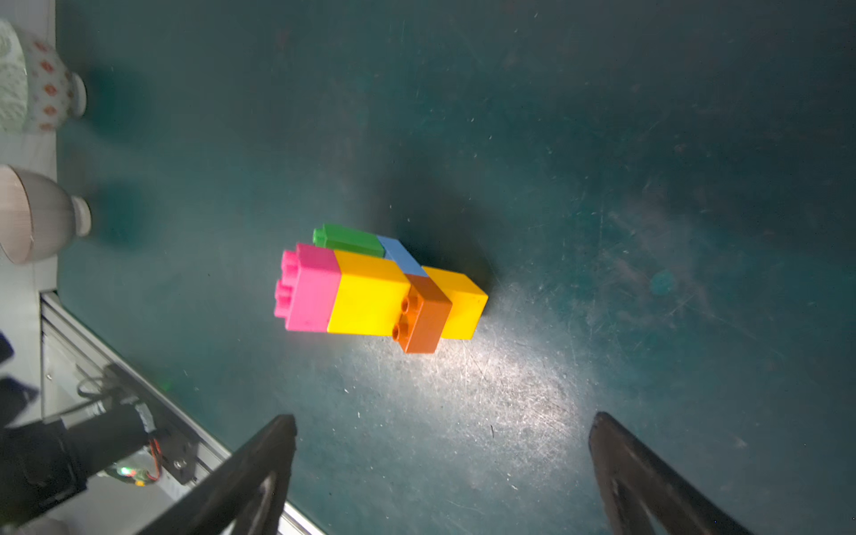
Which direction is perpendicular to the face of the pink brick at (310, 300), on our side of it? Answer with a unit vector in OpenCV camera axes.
(0.33, 0.42, -0.84)

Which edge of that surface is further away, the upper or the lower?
The lower edge.

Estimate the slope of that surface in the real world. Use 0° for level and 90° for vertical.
47 degrees.

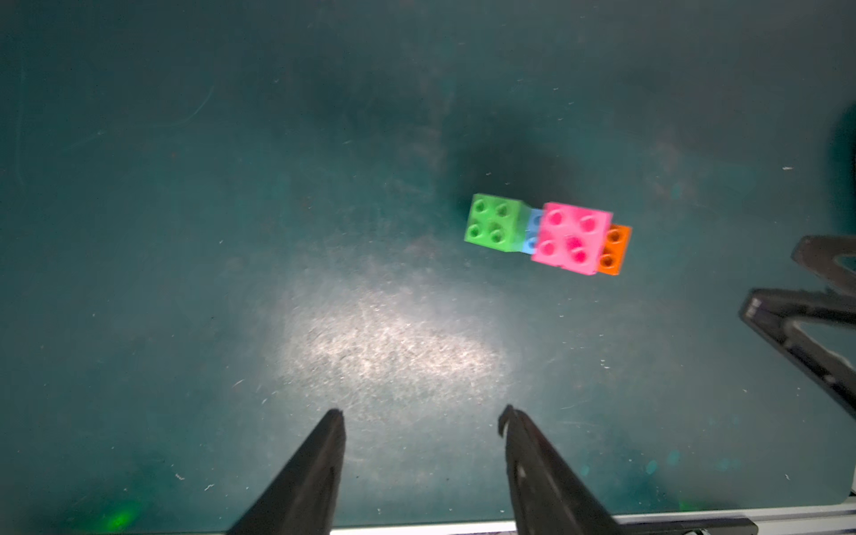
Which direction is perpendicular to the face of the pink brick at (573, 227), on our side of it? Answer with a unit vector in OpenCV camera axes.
(-0.30, 0.18, -0.94)

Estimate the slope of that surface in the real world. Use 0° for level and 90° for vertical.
27 degrees.

